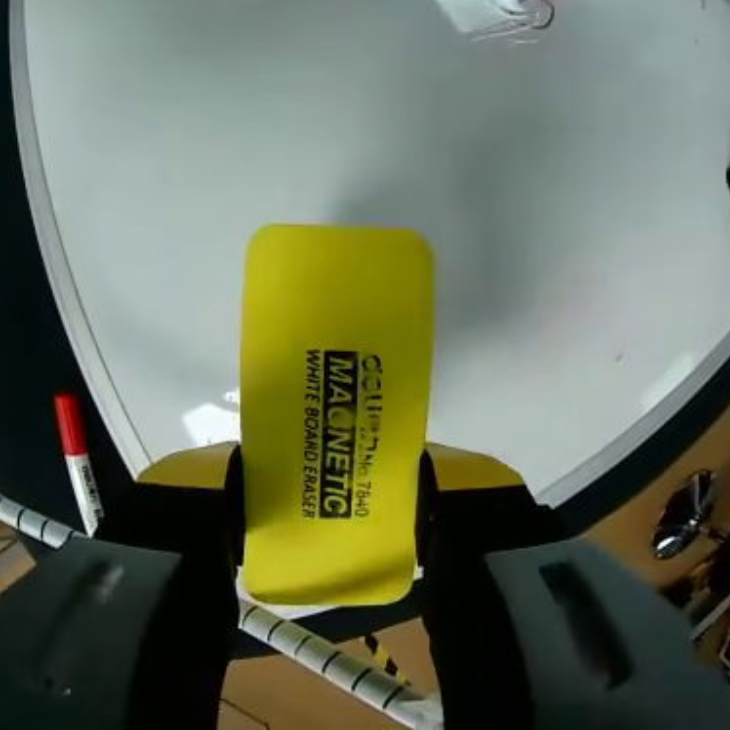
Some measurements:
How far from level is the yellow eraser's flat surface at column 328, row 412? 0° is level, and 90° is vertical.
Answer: 8 degrees
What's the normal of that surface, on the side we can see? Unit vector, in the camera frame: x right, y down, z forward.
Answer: (0.13, 0.07, -0.99)
